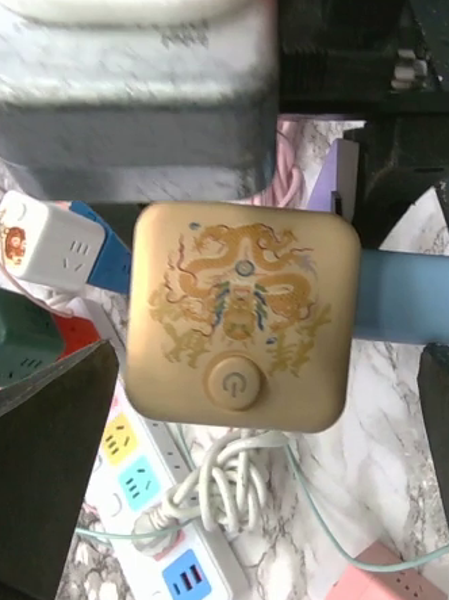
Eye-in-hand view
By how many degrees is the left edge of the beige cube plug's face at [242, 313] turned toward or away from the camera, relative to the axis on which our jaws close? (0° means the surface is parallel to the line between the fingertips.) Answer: toward by 1°
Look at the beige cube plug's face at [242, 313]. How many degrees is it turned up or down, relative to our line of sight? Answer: down by 5°
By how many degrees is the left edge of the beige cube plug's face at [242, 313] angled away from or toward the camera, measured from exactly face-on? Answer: away by 5°
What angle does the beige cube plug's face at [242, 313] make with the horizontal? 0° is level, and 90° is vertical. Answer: 28°
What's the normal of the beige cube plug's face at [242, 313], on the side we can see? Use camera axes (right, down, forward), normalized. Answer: x=-0.11, y=0.06, z=-0.99
